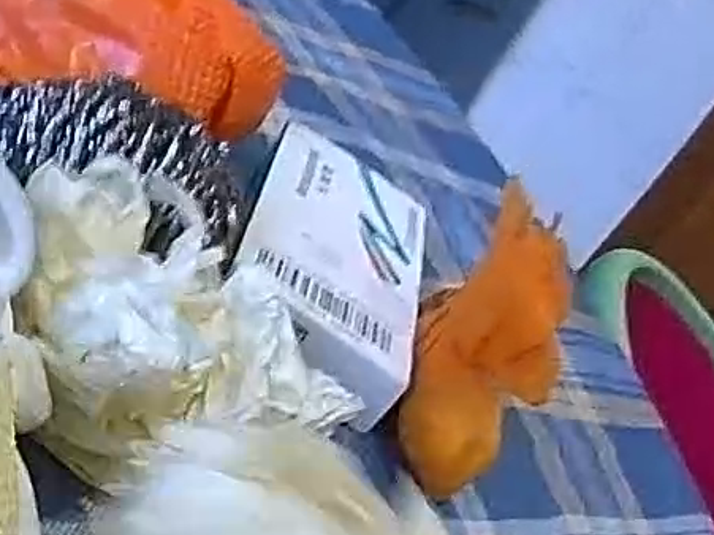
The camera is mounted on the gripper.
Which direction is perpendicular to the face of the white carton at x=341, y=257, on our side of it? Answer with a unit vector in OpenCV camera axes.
(0.57, -0.68, -0.46)
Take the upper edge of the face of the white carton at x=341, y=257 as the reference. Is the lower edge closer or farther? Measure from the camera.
Closer
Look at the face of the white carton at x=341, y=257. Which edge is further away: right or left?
Right
